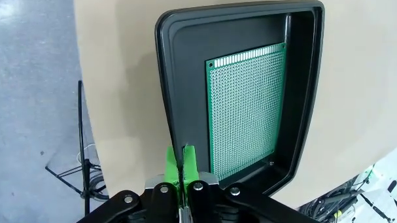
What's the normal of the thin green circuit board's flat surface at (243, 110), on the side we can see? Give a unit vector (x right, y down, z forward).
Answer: (0.49, 0.42, -0.76)
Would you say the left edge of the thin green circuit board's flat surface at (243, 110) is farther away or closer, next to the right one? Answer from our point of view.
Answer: closer
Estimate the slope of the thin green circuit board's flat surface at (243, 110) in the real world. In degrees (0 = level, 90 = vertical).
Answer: 10 degrees
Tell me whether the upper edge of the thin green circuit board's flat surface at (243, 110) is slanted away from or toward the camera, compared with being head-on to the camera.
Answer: toward
